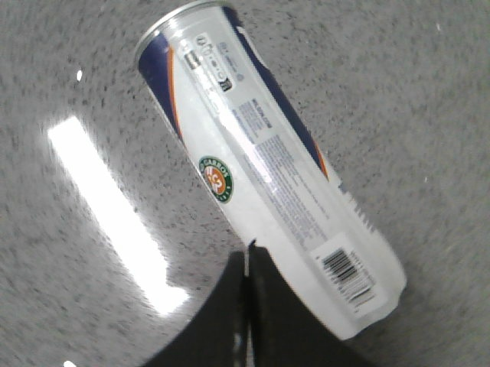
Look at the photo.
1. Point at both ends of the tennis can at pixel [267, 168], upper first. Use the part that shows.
[164, 16] and [373, 324]
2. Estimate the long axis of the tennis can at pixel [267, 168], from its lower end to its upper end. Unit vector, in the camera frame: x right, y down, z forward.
(-0.56, -0.83, 0.06)
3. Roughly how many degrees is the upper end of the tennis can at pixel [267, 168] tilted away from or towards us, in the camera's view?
Away by 4°.
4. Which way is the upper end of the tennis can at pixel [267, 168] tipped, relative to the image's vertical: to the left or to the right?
Left.
